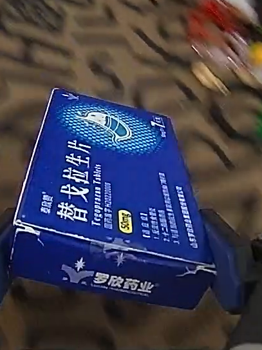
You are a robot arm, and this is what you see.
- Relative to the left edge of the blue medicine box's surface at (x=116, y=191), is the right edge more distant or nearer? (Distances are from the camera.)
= more distant
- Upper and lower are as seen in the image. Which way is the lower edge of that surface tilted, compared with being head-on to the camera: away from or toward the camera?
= toward the camera
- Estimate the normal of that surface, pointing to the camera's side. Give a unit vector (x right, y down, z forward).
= x=0.26, y=-0.78, z=-0.57
